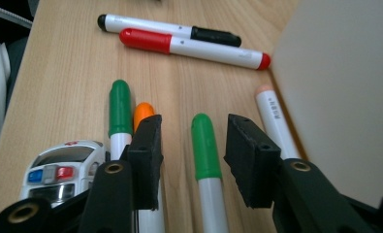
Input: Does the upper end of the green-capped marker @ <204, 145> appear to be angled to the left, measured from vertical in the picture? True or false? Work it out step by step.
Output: Ends: upper <200, 113>; lower <209, 179>
Result: true
